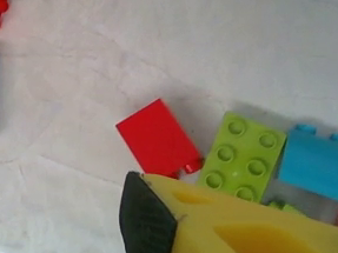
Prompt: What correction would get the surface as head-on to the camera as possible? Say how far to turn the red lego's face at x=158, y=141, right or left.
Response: Turn it 9° right

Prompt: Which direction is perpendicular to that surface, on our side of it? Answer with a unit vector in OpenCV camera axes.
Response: x=-0.14, y=-0.05, z=-0.99

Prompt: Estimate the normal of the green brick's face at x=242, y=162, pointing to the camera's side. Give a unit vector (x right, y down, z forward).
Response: x=-0.14, y=-0.05, z=-0.99

